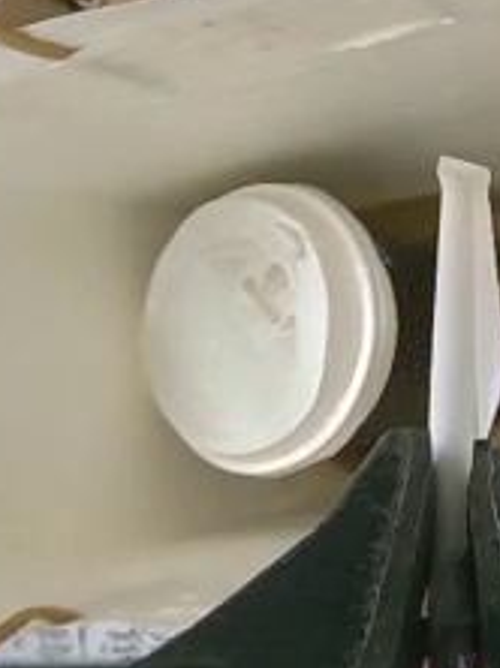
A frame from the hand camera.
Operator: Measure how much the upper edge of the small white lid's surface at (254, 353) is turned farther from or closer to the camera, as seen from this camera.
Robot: 1 deg closer
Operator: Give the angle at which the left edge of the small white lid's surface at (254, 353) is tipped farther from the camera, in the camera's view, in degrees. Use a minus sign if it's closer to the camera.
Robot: 38
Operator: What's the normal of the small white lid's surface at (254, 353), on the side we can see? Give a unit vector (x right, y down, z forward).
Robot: (-0.61, 0.01, -0.79)
